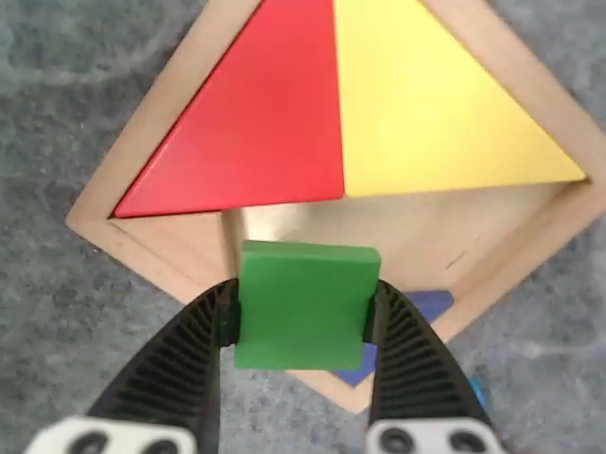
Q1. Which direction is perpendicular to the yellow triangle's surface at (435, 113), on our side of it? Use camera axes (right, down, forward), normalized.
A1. [-0.02, 0.37, -0.93]

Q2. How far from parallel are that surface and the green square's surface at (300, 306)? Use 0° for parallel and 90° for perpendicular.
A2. 4 degrees

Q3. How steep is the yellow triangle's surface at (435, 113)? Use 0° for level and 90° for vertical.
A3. 1 degree

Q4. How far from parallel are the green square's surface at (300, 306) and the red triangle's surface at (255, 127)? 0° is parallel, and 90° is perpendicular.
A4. 5 degrees

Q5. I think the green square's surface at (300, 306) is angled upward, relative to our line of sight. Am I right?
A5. no

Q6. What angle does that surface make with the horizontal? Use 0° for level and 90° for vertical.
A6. 4 degrees

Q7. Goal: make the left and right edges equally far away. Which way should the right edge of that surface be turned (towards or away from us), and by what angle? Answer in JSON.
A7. {"turn": "towards", "degrees": 3}

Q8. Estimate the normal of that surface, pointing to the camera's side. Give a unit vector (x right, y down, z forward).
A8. [0.05, 0.39, -0.92]

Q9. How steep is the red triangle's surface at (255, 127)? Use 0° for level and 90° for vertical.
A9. 1 degree

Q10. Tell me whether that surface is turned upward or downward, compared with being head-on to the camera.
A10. down

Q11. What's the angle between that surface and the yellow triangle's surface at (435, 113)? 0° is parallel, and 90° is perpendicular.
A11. 1 degree

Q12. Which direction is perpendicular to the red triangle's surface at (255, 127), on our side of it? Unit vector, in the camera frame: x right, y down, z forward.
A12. [-0.03, 0.38, -0.92]

